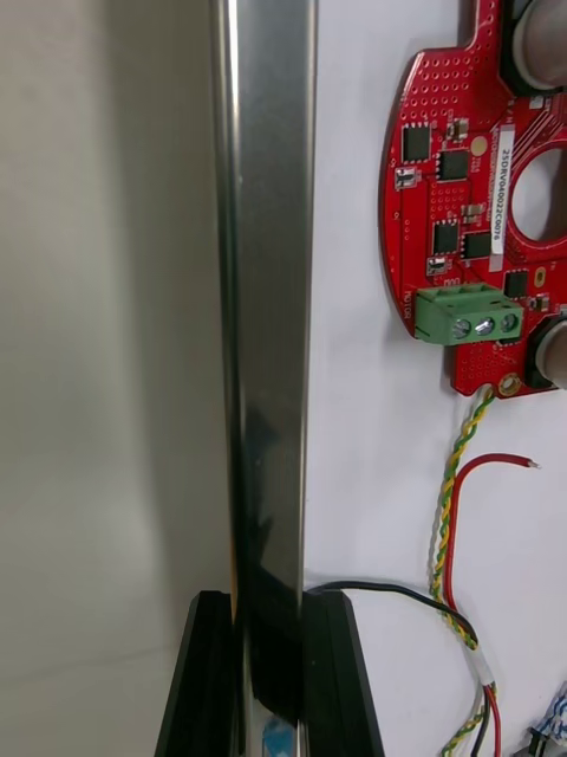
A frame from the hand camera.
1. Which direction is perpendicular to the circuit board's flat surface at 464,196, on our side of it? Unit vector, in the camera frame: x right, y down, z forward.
(0.31, 0.35, -0.88)
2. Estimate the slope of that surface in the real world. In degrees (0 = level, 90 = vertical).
1°
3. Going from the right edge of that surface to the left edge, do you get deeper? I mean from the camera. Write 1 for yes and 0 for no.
0
